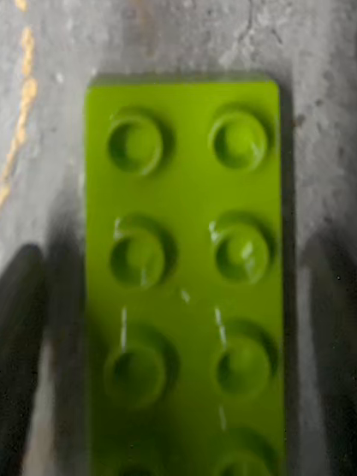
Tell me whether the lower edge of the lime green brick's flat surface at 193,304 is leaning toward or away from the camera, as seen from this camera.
away

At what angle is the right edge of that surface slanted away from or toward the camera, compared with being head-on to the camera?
0°

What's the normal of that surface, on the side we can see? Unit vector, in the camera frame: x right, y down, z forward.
[-0.02, 0.36, -0.93]

